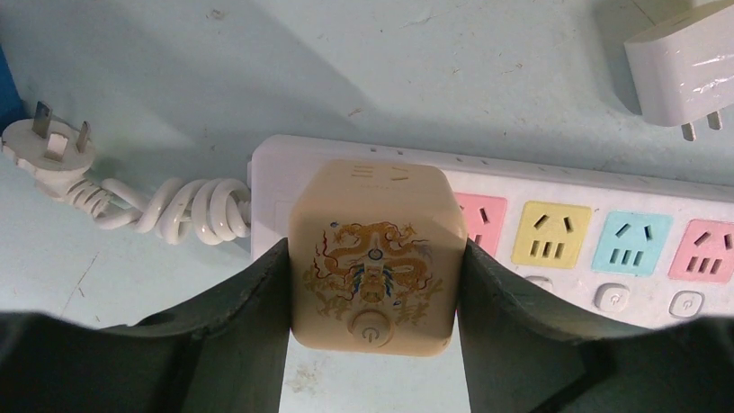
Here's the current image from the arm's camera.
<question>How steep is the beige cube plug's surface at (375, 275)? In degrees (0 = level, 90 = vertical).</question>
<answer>4 degrees</answer>
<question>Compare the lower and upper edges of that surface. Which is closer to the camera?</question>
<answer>the upper edge</answer>
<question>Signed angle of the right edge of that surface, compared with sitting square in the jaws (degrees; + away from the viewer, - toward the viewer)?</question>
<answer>-2</answer>
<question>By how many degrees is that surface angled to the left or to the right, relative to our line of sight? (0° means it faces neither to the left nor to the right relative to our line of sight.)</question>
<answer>3 degrees to the left</answer>
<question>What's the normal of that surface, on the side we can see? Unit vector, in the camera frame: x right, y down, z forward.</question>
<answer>[-0.07, 0.31, -0.95]</answer>
